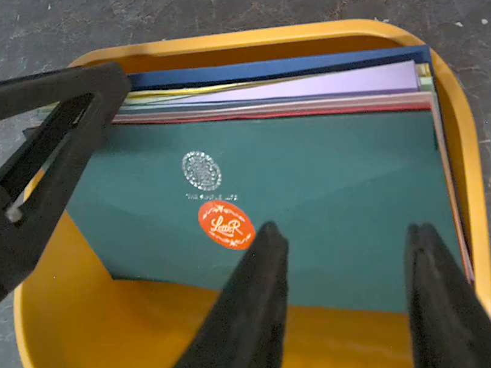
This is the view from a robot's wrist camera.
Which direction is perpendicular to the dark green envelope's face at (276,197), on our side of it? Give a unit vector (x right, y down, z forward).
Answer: (-0.43, 0.68, -0.59)
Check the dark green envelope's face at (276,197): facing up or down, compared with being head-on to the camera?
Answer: down
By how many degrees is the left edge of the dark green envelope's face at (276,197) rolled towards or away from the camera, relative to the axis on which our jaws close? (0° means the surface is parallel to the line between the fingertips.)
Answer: away by 14 degrees
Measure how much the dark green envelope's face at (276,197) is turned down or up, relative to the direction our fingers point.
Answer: up by 2 degrees
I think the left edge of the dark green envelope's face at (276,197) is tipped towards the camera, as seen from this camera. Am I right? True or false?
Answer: false
